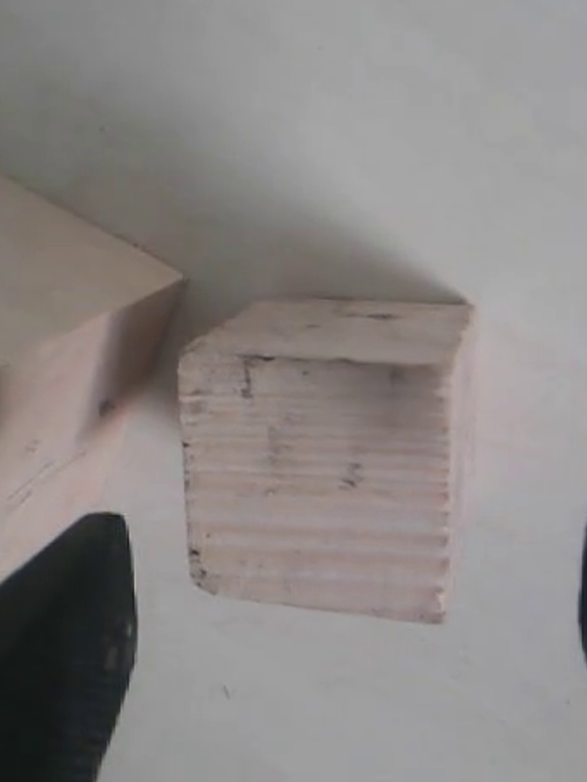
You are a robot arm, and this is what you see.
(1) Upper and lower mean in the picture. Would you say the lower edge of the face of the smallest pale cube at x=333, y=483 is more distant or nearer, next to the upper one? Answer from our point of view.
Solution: more distant
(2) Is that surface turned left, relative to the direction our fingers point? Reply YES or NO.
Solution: YES
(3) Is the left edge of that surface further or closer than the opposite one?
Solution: further
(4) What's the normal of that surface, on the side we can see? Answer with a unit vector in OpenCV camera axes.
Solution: [-0.28, 0.31, -0.91]
